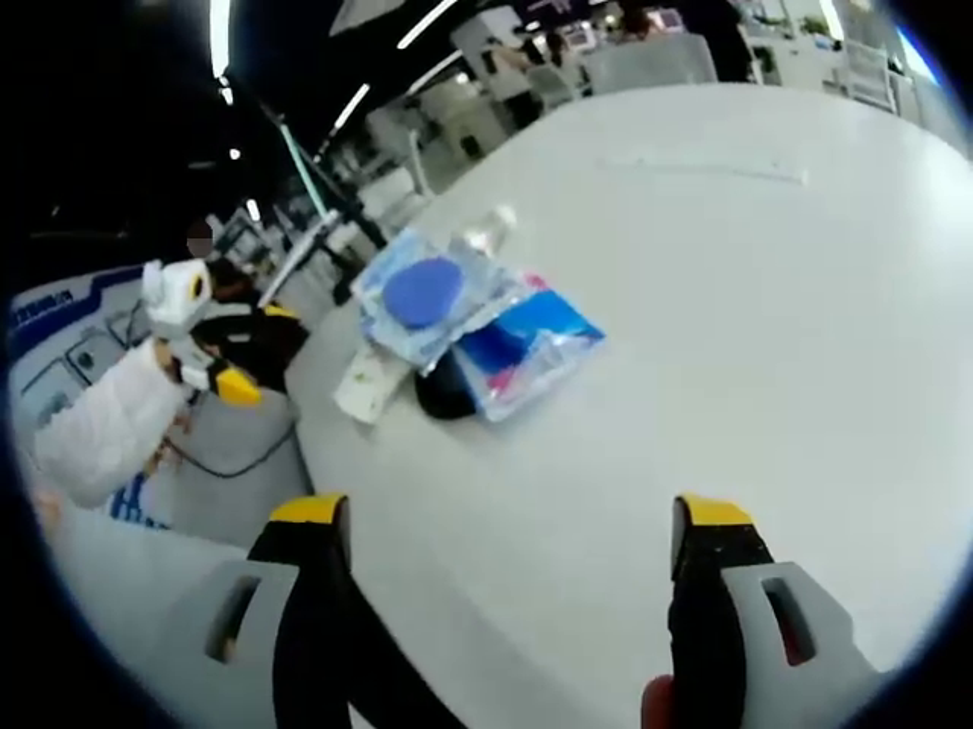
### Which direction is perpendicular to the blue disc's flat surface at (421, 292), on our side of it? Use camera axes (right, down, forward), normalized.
[-0.42, -0.55, -0.72]

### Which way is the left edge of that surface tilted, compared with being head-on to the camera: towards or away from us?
away

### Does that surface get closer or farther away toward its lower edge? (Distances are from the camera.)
closer

